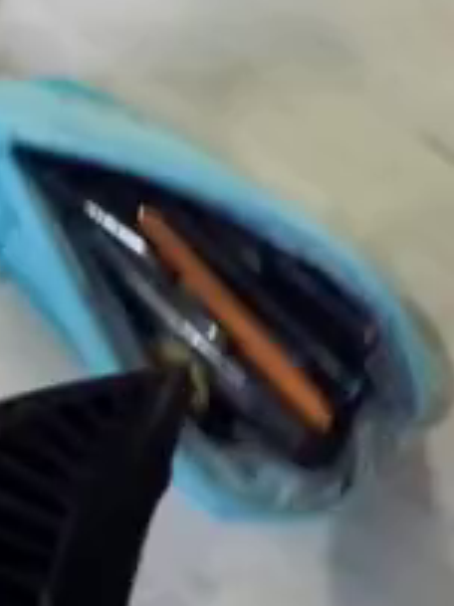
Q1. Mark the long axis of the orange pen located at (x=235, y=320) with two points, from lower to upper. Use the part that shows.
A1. (x=330, y=428) and (x=138, y=210)

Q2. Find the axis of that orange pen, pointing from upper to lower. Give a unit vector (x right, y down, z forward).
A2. x=0.64, y=0.74, z=-0.23

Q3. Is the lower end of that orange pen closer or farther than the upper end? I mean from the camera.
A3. closer

